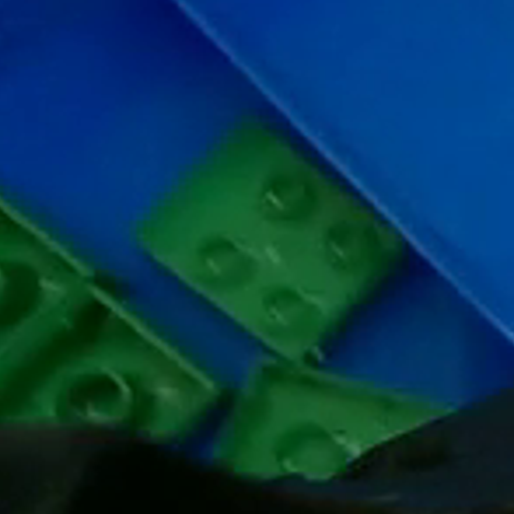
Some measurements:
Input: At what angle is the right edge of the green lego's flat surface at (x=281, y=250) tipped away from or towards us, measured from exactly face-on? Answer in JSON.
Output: {"direction": "towards", "degrees": 17}
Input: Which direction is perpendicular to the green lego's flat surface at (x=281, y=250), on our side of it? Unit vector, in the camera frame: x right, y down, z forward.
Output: (-0.30, -0.15, -0.94)
